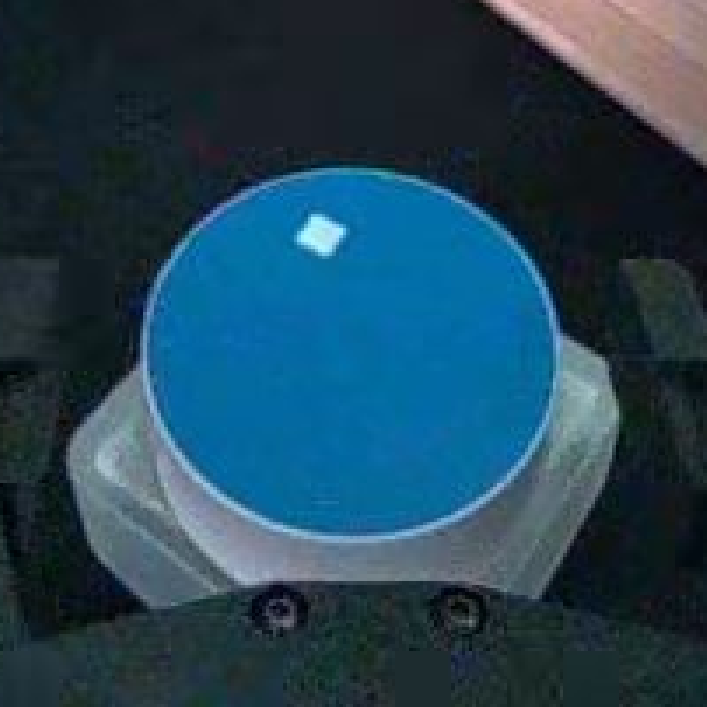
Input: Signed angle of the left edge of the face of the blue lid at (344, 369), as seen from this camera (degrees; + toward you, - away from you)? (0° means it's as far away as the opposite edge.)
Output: -1
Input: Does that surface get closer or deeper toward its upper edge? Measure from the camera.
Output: Deeper.
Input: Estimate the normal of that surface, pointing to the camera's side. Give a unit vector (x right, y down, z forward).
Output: [-0.01, -0.50, -0.86]
